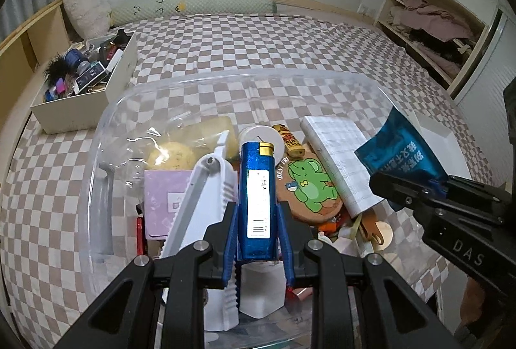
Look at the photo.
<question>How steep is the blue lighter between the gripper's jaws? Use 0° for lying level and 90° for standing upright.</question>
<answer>1 degree</answer>
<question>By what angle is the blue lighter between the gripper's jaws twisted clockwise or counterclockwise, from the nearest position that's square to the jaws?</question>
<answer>0 degrees</answer>
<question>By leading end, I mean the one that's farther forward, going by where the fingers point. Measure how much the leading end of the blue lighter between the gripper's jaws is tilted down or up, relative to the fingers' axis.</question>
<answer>46 degrees up</answer>
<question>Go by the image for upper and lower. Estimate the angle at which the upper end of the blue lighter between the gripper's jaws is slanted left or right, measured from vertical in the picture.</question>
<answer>0 degrees</answer>
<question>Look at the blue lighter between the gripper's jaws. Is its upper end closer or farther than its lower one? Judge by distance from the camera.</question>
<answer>farther</answer>
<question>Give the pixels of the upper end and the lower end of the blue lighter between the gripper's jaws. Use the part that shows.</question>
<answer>(257, 142) and (258, 262)</answer>
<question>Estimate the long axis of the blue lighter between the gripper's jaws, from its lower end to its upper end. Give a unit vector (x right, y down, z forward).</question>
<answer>x=0.00, y=-0.92, z=0.40</answer>
